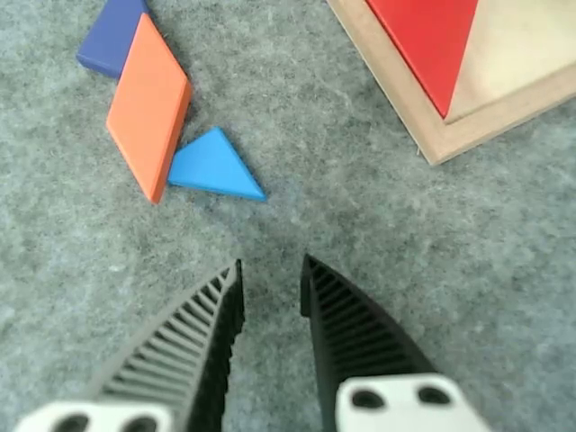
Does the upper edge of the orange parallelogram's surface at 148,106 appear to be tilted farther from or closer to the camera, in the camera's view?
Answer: Farther
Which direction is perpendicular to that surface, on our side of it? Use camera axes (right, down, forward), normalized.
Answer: x=-0.06, y=-0.20, z=-0.98
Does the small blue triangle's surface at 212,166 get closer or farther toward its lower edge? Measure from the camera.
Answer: Closer
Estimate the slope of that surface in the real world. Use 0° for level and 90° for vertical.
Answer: 2°
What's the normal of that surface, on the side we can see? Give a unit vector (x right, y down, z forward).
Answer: x=-0.06, y=-0.21, z=-0.98
